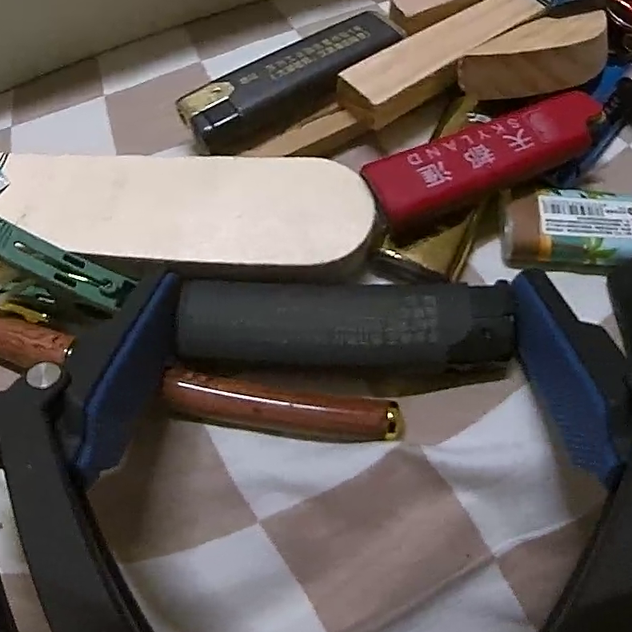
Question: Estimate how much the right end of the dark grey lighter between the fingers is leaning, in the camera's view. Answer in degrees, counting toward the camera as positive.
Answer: 1

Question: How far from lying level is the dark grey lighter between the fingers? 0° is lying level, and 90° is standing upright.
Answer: 5°

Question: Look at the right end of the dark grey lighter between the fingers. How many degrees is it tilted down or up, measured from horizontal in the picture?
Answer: 1° down

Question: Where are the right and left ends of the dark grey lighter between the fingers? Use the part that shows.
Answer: (516, 325) and (175, 321)

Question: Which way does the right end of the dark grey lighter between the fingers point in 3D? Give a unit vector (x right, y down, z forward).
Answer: (1.00, 0.02, -0.07)

